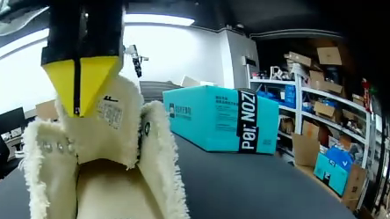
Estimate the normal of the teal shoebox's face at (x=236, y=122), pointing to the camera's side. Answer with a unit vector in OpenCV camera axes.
[0.40, 0.06, -0.91]
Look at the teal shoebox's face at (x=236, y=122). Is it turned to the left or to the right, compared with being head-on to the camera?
right
